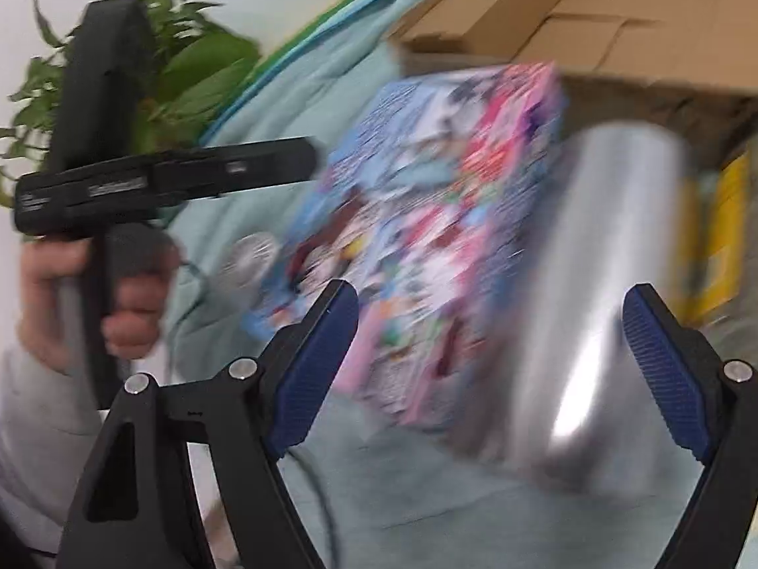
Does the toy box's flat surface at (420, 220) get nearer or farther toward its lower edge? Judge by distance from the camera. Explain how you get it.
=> Normal (right, down, forward): [-0.57, -0.40, -0.72]
Result: nearer
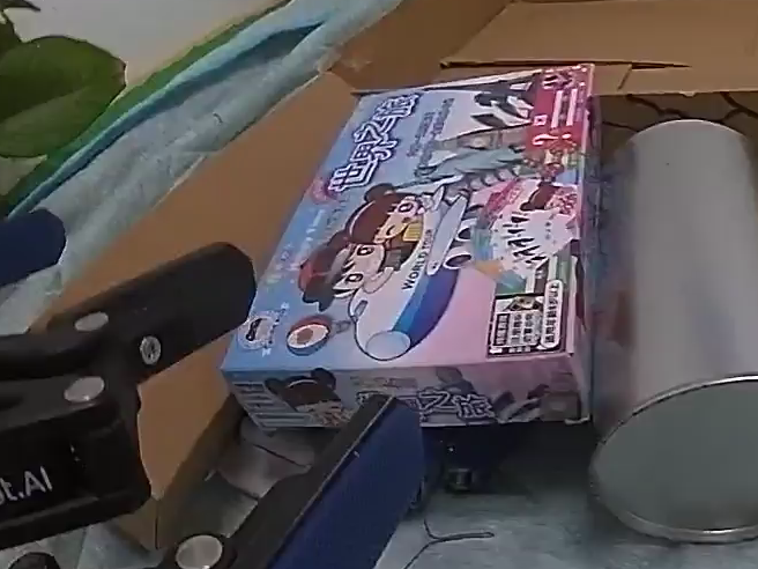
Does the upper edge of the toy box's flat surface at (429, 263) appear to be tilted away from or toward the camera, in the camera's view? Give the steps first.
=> Normal (right, down, forward): [-0.36, -0.72, -0.60]
Result: away
